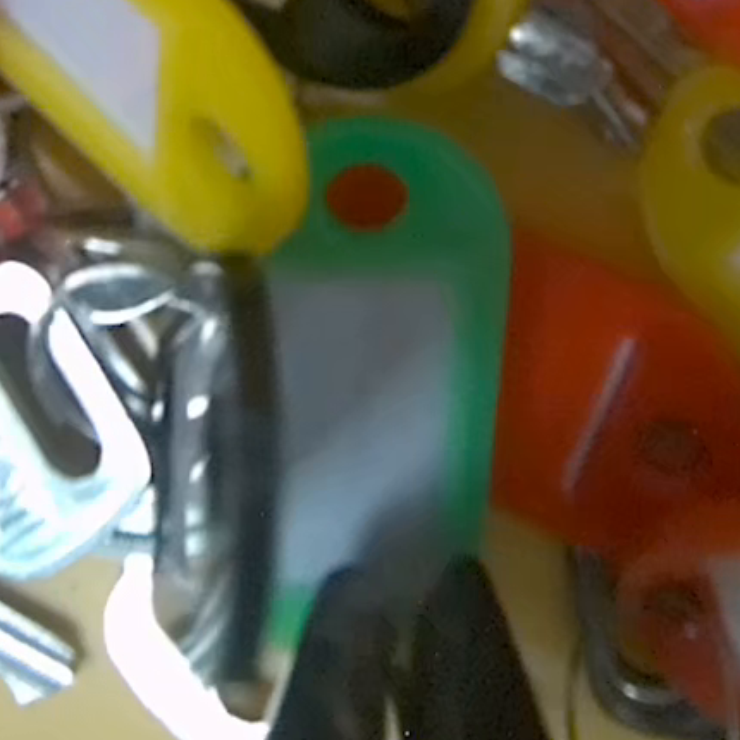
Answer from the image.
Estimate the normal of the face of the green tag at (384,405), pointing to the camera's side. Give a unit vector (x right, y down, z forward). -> (0.18, 0.26, -0.95)
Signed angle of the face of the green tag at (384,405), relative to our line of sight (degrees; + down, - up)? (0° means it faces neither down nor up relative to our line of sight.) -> 17
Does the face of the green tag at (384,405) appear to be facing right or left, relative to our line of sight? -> right
